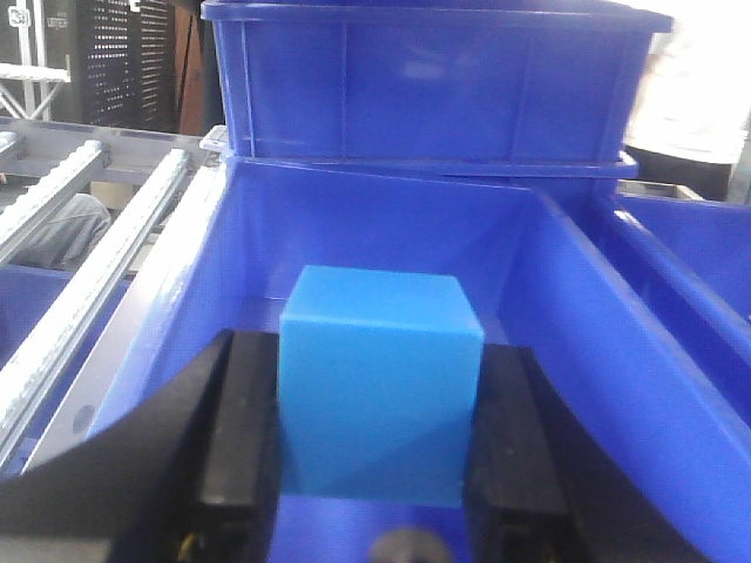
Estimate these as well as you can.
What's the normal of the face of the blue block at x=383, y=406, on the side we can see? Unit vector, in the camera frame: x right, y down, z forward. (-0.01, 0.40, -0.92)
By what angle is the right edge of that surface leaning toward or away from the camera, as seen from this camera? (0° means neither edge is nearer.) 0 degrees.
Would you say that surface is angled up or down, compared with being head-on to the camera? Down.
